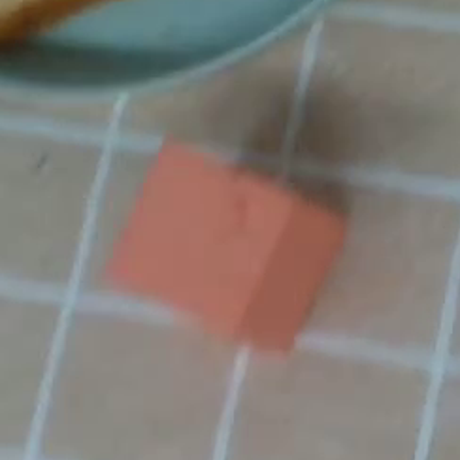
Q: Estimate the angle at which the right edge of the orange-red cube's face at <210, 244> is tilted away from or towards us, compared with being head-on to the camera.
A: Towards by 26°
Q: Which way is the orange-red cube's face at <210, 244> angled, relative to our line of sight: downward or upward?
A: Up
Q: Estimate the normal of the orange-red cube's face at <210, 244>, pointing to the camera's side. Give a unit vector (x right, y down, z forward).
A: (-0.42, -0.15, -0.90)
